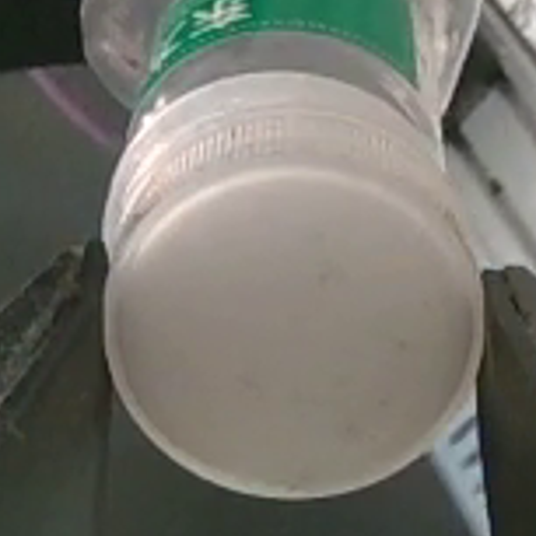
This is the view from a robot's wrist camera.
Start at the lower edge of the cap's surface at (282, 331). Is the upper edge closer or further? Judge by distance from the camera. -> closer
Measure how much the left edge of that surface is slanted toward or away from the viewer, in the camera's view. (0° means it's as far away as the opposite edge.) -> 1 degree away from the viewer
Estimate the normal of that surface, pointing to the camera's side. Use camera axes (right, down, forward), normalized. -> (-0.02, 0.42, -0.91)
